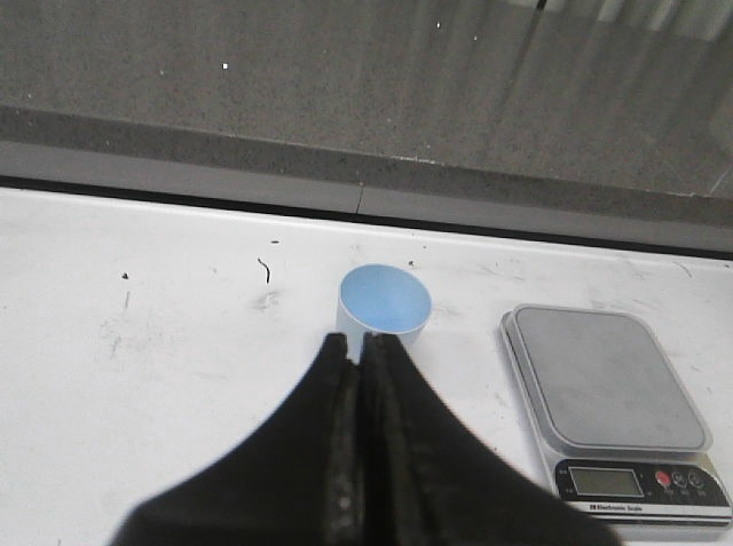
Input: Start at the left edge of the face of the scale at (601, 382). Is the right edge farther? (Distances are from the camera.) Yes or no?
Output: Yes.
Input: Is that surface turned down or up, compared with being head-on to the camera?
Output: Up.
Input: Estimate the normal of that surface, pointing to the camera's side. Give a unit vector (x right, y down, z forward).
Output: [0.19, -0.70, -0.69]
